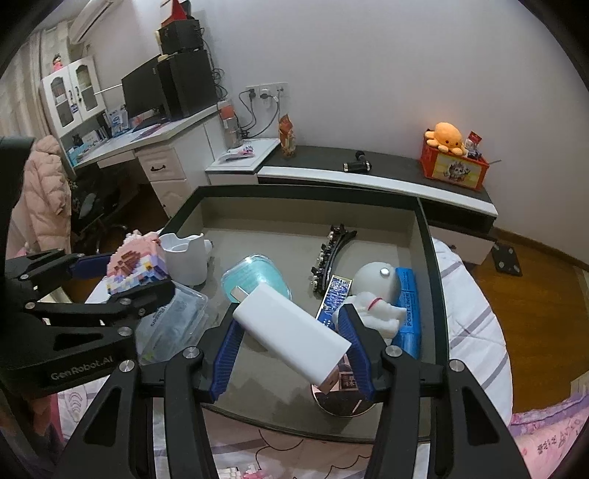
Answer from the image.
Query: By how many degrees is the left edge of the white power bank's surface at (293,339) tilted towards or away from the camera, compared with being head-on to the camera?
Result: Away from the camera by 7 degrees
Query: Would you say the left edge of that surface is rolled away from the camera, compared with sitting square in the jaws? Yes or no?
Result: Yes
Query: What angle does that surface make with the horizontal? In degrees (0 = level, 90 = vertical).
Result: 11 degrees
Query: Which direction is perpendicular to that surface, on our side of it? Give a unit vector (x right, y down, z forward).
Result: (-0.13, -0.54, -0.83)
